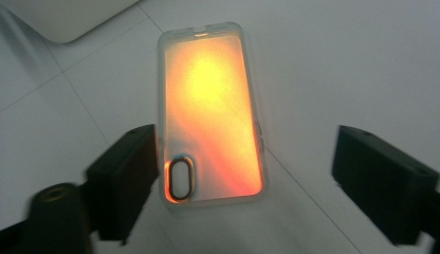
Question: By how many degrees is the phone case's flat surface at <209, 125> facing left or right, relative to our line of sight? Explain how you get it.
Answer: Normal (right, down, forward): (-0.07, -0.32, -0.94)
Result: left by 7 degrees

